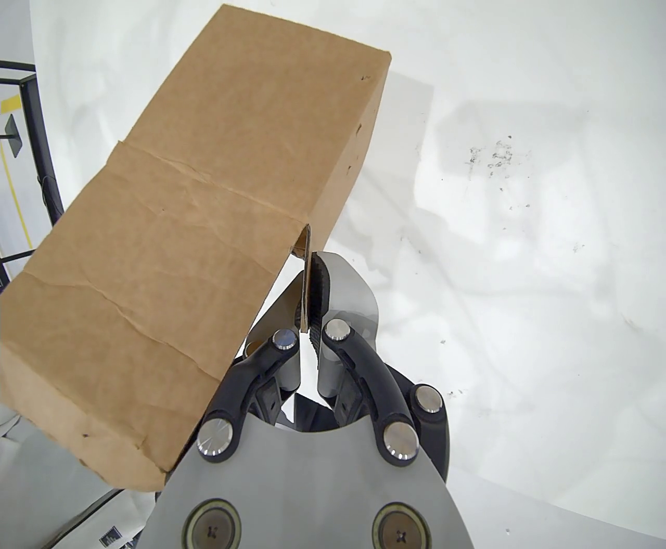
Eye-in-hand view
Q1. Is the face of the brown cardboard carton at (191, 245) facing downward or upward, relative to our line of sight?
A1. upward

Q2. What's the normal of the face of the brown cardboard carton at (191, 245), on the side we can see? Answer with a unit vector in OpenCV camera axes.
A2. (0.08, -0.15, -0.99)

